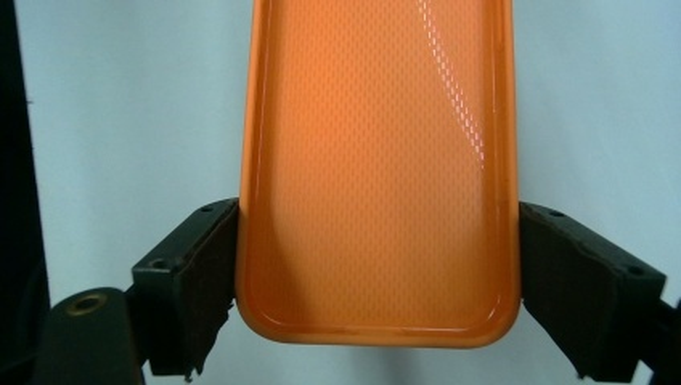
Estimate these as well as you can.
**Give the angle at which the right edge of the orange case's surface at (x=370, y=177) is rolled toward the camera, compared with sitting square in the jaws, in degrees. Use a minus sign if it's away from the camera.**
2

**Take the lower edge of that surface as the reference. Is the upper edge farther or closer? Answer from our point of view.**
farther

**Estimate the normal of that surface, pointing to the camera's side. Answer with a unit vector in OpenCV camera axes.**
x=-0.02, y=-0.16, z=-0.99

